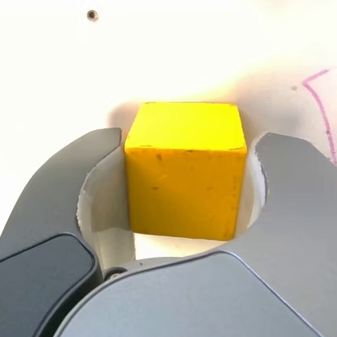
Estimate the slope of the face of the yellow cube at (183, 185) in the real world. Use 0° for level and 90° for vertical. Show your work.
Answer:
Normal (right, down, forward): [-0.06, 0.48, -0.87]
Up: [-0.06, 0.55, -0.83]
Result: 5 deg
